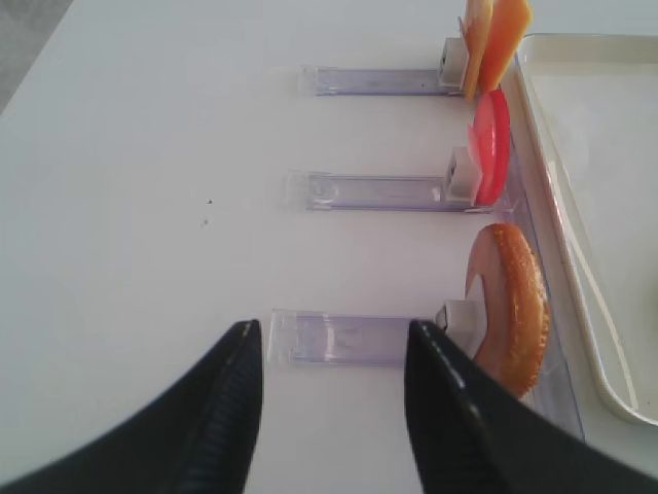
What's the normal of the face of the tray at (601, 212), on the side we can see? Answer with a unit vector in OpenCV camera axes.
x=-0.03, y=-0.53, z=-0.85
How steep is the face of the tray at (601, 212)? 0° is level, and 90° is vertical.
1 degree
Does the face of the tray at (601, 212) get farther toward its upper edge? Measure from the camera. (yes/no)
yes
